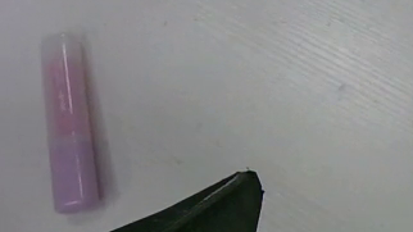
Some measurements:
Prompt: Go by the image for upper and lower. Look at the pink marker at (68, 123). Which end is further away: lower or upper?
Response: Upper

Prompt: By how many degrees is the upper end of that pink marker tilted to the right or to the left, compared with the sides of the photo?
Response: 7° left

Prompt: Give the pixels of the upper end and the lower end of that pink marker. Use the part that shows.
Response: (57, 34) and (79, 211)

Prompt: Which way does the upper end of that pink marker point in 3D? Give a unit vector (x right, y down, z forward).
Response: [-0.19, -0.89, 0.41]

